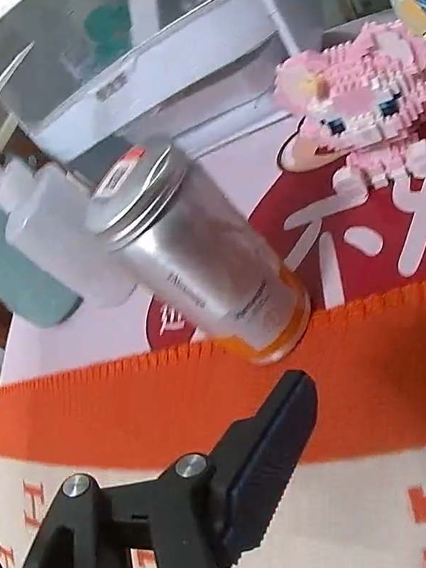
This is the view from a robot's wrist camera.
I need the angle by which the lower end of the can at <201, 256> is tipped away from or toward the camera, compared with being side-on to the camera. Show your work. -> Ends: lower <295, 344>; upper <116, 161>
Axis, upper to lower (right, down, forward): (0.63, 0.56, 0.54)
Result: 32° away from the camera
